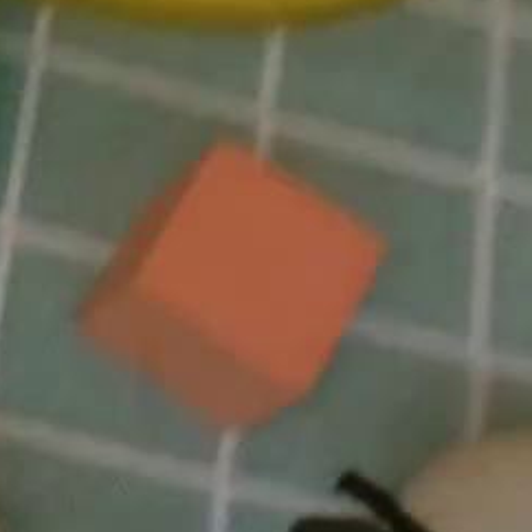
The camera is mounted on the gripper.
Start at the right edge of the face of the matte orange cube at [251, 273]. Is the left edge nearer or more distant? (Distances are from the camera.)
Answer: Nearer.
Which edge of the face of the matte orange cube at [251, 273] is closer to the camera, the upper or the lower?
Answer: The lower edge.
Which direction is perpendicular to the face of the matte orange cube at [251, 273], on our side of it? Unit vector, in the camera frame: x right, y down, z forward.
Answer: [0.41, -0.33, -0.85]
